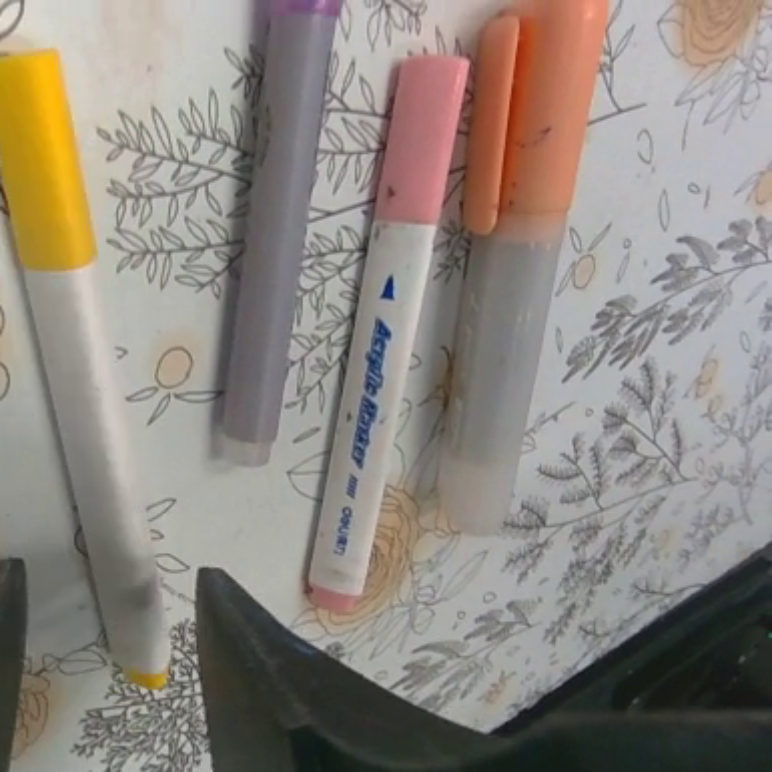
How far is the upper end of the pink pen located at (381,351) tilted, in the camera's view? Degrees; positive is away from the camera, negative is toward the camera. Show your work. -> Ends: upper (439,56); lower (330,609)
Axis, lower to upper (right, down, forward): [0.17, -0.96, -0.23]
Result: -12
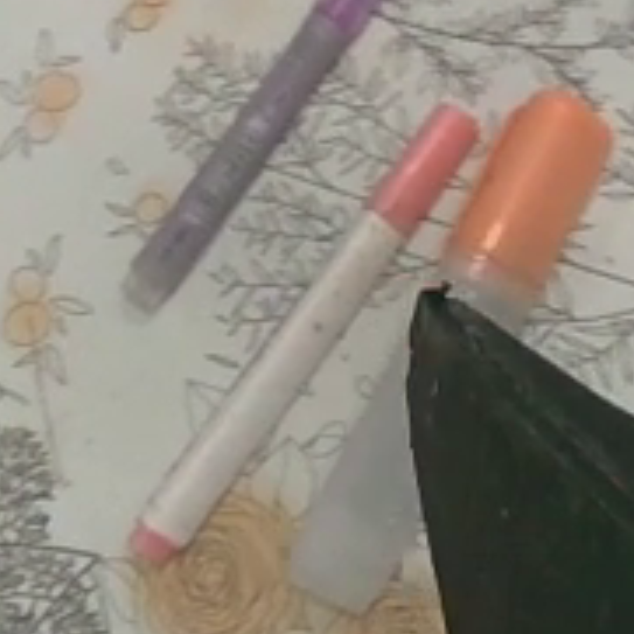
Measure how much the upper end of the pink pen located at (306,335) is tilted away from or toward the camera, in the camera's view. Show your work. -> Ends: upper (469,114); lower (141,558)
Axis, lower to upper (right, down, forward): [0.59, -0.80, 0.01]
Result: 0°
